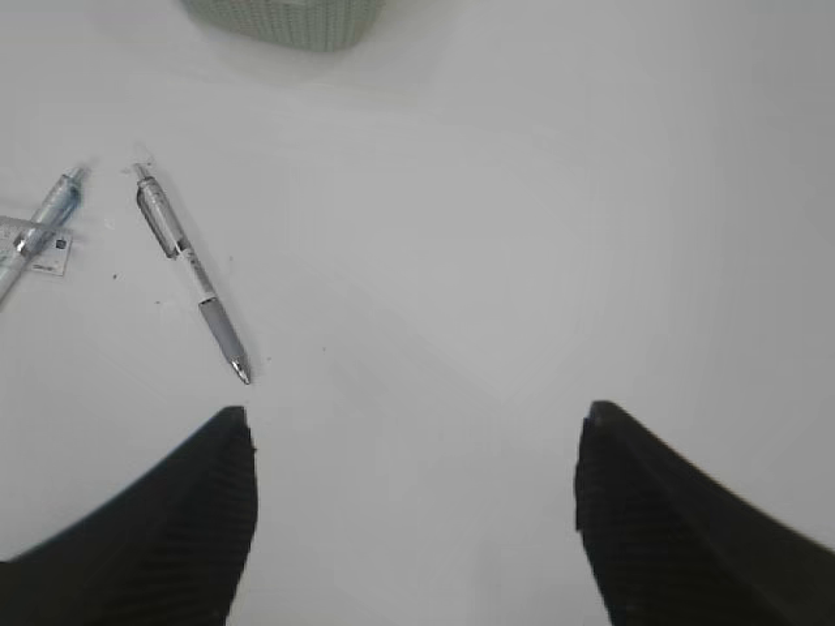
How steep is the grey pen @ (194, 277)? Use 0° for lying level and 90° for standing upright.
1 degree
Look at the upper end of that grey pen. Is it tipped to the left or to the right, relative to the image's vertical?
left
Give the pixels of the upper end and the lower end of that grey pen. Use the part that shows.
(132, 165) and (252, 381)
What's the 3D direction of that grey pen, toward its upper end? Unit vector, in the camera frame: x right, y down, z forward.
[-0.50, -0.87, 0.03]
